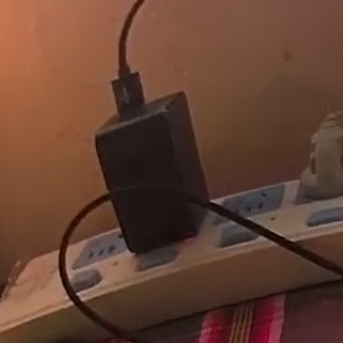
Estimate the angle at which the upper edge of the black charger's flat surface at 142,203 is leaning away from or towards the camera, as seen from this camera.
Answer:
22° towards
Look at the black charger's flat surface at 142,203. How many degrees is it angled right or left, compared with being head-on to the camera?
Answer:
10° left
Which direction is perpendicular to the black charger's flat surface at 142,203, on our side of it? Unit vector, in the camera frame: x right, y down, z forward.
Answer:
(-0.14, 0.33, -0.93)
